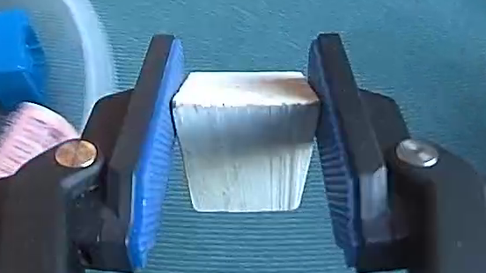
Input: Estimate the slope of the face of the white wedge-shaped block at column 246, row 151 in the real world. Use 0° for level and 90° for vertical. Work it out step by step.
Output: Normal (right, down, forward): [-0.05, 0.75, -0.66]
Up: [0.02, -0.50, -0.87]
Result: 78°
